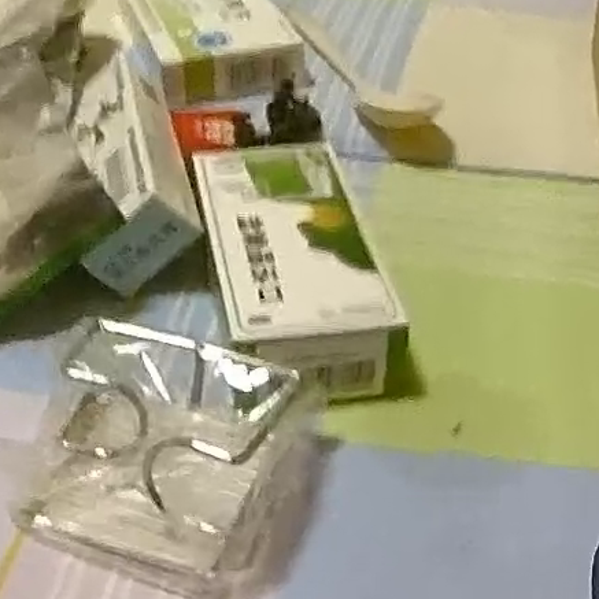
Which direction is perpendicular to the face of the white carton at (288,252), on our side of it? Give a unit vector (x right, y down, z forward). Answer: x=0.02, y=-0.79, z=-0.62
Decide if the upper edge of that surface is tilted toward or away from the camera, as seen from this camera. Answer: Away
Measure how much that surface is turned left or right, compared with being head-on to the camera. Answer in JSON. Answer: {"direction": "right", "degrees": 1}
